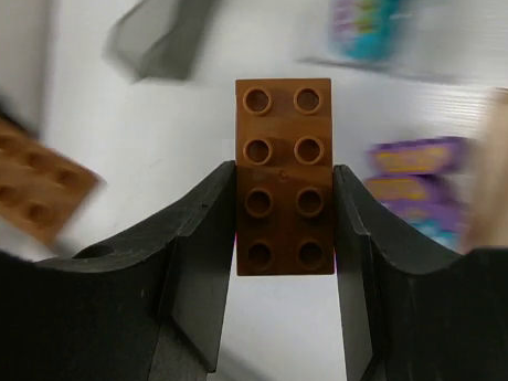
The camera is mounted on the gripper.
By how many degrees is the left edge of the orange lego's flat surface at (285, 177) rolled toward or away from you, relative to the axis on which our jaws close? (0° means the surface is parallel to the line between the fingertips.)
2 degrees toward me
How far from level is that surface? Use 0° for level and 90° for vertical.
40 degrees
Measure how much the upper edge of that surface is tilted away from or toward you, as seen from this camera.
0 degrees
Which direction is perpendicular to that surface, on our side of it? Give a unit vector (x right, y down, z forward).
(-0.08, 0.03, -1.00)
